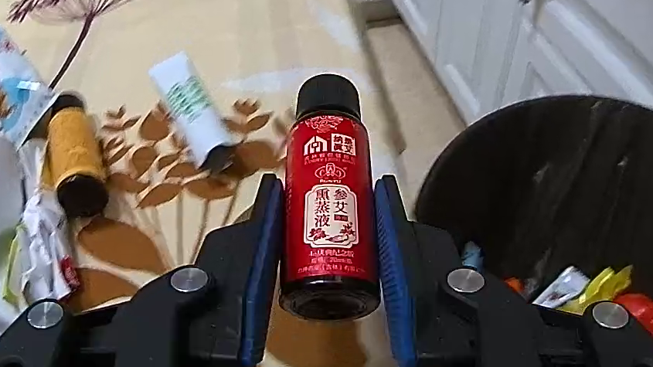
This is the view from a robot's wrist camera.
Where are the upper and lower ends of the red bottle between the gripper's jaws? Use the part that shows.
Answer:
(331, 73) and (326, 319)
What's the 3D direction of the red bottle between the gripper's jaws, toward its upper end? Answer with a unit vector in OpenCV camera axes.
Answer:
[0.02, -0.84, 0.54]
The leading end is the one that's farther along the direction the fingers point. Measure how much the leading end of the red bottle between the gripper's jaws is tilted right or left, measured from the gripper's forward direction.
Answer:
Right by 1 degree.
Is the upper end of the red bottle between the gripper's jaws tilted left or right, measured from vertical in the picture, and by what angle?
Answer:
Right by 1 degree.
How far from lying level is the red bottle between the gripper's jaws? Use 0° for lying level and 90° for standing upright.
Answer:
4 degrees.
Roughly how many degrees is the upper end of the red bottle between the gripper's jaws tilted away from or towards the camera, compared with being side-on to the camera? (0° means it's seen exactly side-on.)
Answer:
Away by 33 degrees.
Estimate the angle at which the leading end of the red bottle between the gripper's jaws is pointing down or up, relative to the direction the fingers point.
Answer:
Up by 29 degrees.
